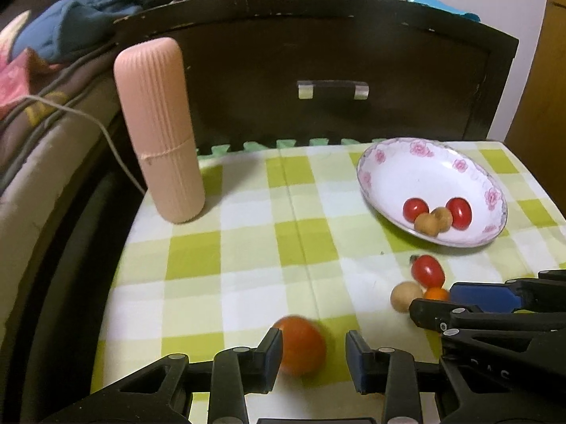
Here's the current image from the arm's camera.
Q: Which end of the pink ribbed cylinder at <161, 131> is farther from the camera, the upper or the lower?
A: Lower
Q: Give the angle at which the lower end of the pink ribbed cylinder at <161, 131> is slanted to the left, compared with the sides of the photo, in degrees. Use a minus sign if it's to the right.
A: -13
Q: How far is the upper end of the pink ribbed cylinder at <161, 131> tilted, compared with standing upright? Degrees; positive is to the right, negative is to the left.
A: 1
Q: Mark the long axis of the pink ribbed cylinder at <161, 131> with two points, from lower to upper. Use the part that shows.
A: <185, 221> and <145, 41>
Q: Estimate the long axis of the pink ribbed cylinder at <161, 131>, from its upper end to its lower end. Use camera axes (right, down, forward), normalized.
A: x=0.00, y=0.73, z=0.68
